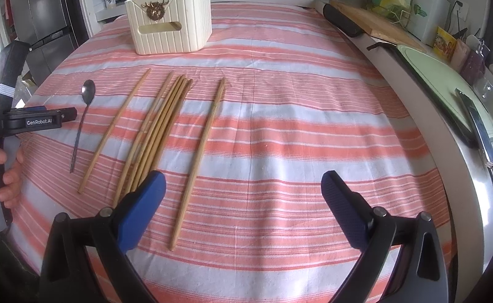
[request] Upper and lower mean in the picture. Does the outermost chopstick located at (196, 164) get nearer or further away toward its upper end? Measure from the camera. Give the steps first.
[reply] Ends: upper (225, 78); lower (172, 250)
Axis, lower to upper (right, down, forward): x=0.12, y=-0.83, z=0.54
Result: Further away.
